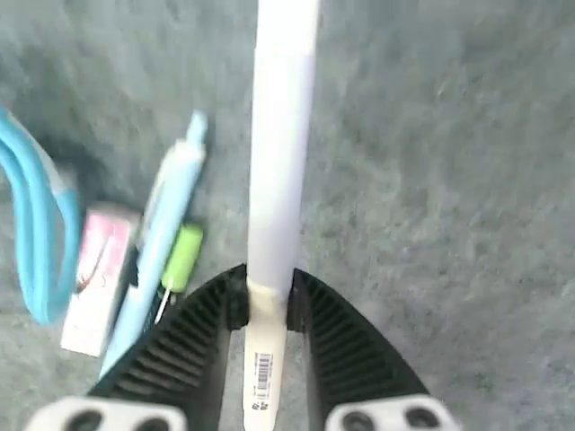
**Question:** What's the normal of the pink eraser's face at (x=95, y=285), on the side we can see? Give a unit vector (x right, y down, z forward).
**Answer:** (-0.01, 0.28, -0.96)

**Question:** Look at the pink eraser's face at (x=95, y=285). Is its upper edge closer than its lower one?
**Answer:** Yes

